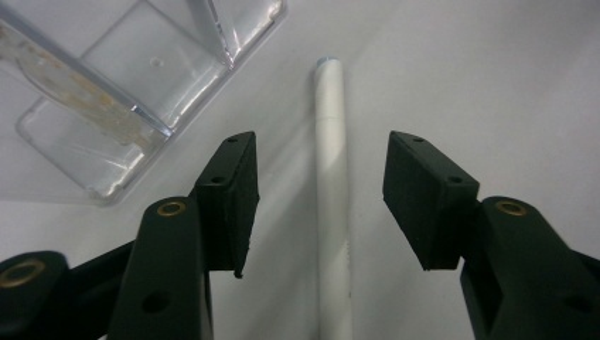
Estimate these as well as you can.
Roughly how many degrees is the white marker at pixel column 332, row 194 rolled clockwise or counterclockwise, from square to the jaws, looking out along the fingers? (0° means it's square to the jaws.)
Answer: 1 degree counterclockwise
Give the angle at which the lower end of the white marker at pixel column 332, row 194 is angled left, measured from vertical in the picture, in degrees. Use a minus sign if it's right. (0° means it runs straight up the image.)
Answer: -2
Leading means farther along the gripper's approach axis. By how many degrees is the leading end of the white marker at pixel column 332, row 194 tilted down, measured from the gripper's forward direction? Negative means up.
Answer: -68
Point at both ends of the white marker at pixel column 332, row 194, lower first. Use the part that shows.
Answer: column 336, row 339 and column 328, row 58
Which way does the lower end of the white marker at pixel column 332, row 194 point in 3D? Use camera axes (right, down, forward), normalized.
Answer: (0.02, 1.00, -0.08)
